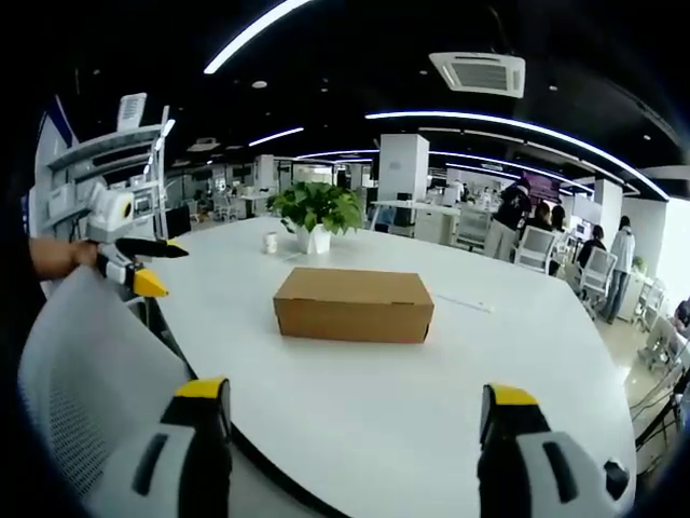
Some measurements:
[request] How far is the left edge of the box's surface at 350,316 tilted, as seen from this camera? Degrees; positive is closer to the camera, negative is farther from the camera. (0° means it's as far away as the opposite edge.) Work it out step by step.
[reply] Normal (right, down, forward): (-0.08, 0.34, -0.94)
Result: -4
